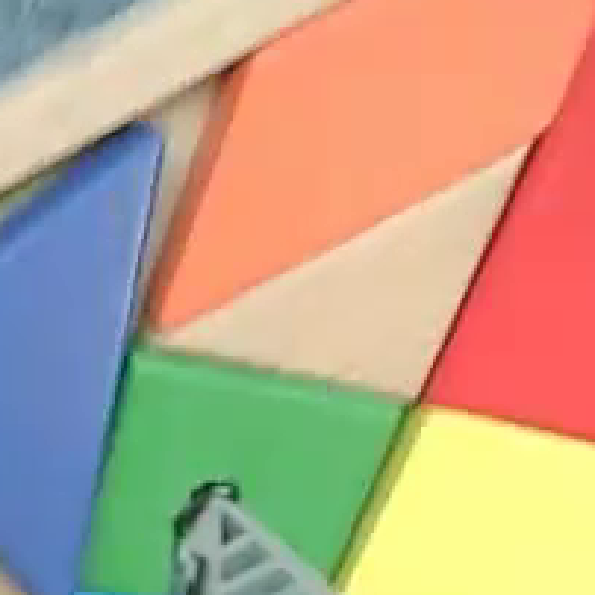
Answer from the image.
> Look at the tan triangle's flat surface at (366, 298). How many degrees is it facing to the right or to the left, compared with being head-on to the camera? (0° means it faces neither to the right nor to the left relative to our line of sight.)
20° to the right
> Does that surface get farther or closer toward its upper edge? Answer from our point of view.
Closer
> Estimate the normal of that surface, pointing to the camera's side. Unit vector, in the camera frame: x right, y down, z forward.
x=0.28, y=0.35, z=-0.89
